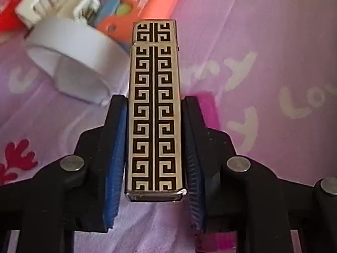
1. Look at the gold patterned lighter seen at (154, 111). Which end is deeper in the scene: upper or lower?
Upper
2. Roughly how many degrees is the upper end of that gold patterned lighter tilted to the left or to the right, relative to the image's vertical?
Right by 1°
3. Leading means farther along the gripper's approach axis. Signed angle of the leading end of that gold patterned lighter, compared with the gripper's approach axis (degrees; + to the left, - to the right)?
-1
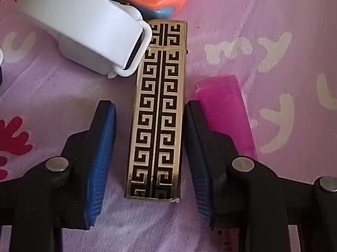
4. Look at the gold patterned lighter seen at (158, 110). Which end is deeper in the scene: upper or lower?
Upper
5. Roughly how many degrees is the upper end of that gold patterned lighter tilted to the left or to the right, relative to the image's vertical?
Right by 6°
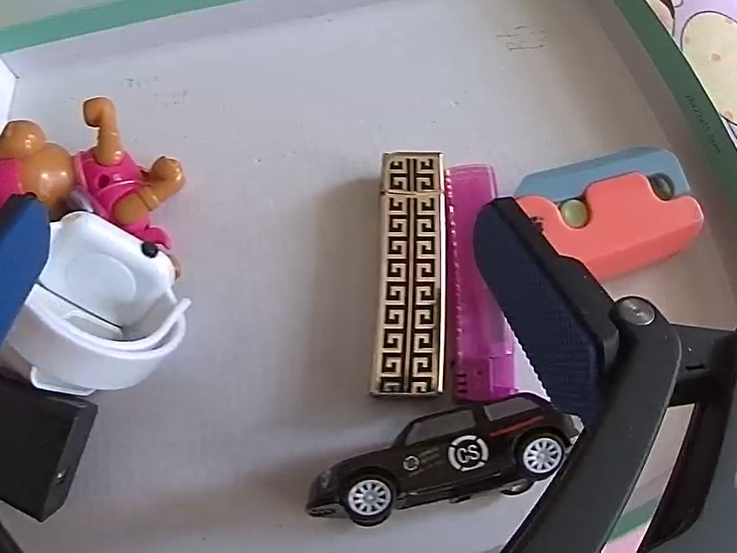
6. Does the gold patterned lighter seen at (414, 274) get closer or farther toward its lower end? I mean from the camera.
Closer
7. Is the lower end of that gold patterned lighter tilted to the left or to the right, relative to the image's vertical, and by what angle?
Left by 2°
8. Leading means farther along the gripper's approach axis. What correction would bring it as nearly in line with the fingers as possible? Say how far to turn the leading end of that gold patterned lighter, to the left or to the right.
Turn it left by 10°
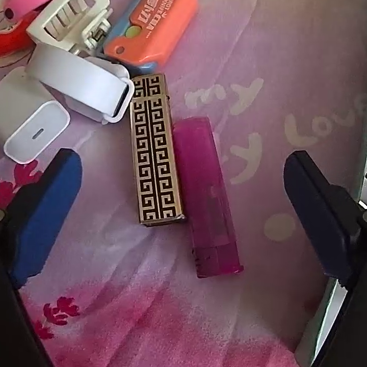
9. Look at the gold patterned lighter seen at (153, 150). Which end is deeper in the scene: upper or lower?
Upper
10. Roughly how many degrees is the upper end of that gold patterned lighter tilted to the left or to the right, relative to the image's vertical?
Left by 5°
